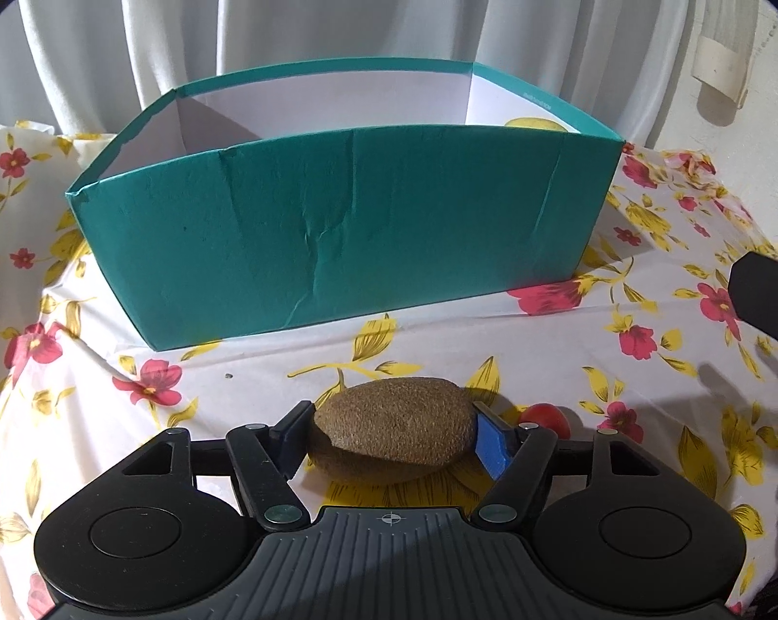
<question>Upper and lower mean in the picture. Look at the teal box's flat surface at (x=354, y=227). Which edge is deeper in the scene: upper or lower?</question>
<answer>lower</answer>
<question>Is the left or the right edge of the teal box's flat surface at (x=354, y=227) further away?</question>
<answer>right</answer>
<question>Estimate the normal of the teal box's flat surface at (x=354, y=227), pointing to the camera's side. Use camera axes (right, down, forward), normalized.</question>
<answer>[0.26, 0.73, -0.63]</answer>
